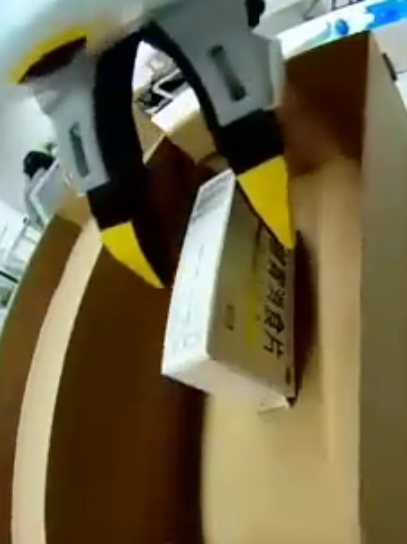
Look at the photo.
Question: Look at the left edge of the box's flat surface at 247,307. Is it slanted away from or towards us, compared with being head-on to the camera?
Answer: Towards us.

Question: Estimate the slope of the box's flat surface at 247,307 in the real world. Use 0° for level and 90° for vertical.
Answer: 88°.

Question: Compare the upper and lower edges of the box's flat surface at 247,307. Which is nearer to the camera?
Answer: The lower edge.

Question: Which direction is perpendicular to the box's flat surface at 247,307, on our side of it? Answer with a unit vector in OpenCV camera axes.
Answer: (0.70, -0.32, -0.63)

